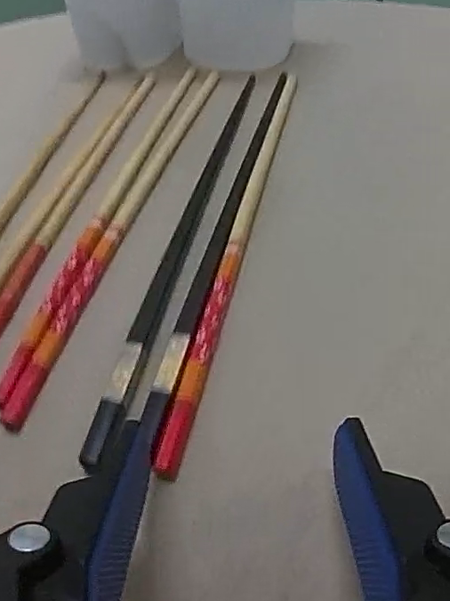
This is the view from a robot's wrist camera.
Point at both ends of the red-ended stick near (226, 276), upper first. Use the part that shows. (293, 77) and (162, 477)
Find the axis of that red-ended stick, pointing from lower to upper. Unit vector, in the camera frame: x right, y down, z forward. x=0.23, y=-0.72, z=0.66
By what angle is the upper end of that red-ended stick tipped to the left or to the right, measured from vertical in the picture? right by 18 degrees
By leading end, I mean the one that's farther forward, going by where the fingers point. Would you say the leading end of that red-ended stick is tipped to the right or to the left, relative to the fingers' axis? right
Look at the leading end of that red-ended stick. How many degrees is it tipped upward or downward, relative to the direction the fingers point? up by 32 degrees
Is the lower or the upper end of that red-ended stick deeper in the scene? upper
